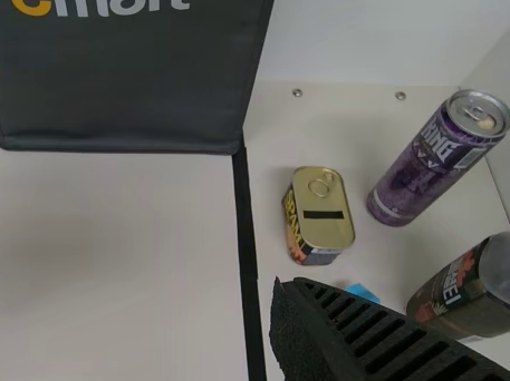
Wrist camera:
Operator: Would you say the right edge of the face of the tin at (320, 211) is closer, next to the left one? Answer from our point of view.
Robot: no
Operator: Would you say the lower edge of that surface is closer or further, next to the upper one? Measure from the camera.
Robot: closer
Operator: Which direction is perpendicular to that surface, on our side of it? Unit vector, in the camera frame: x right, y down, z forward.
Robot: [0.21, -0.57, -0.80]
